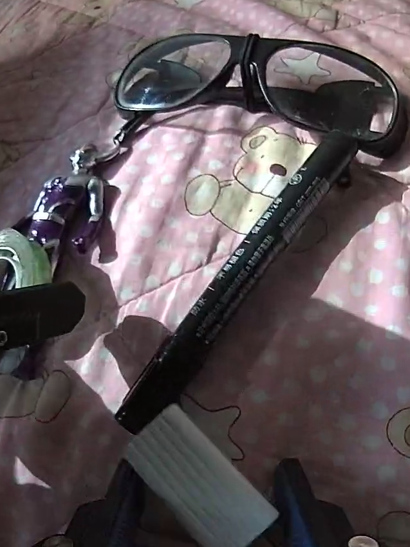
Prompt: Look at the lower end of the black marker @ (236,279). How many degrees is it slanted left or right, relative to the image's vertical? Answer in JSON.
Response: {"direction": "left", "degrees": 37}

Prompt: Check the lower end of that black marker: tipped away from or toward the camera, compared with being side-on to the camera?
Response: Toward.

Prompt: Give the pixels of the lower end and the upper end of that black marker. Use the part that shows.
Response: (127,429) and (347,133)

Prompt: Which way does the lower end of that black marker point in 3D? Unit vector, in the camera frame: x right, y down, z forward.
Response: [-0.59, 0.79, -0.16]

